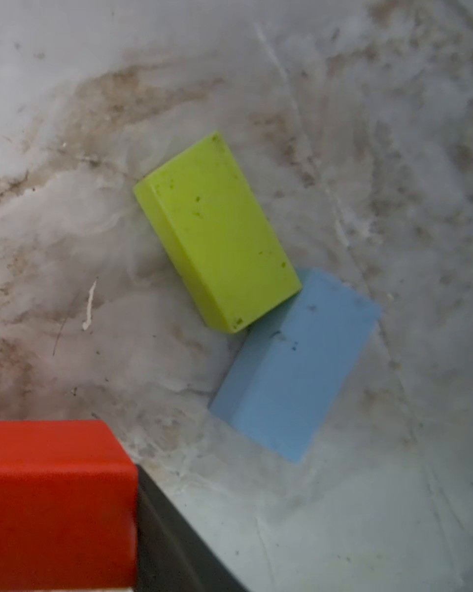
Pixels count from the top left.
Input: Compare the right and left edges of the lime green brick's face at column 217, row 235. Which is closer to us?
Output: left
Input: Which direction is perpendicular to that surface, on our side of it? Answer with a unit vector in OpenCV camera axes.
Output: x=0.57, y=0.06, z=-0.82
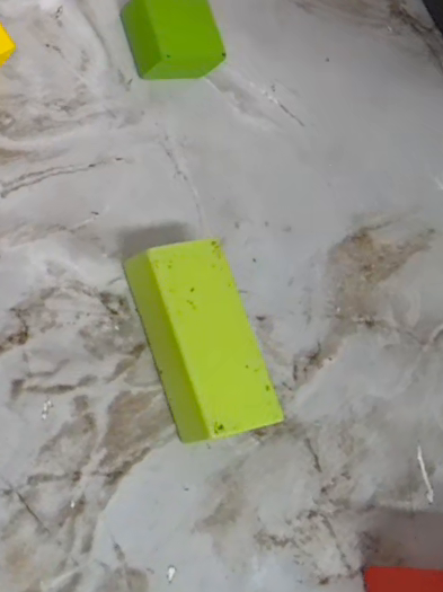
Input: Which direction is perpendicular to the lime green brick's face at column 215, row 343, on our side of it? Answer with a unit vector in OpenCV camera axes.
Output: x=0.61, y=-0.27, z=-0.74
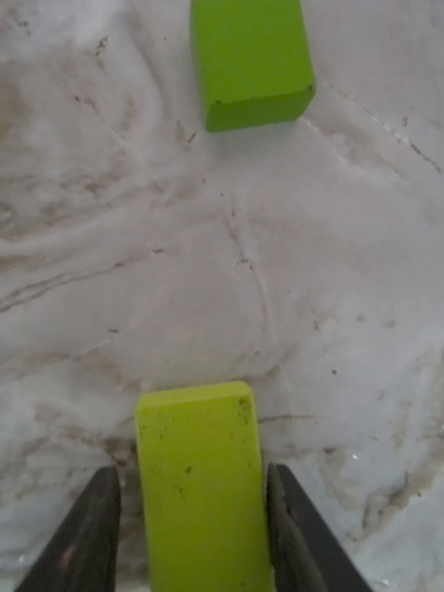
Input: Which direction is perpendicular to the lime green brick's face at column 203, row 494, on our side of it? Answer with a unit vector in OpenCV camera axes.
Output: x=0.08, y=-0.05, z=-1.00
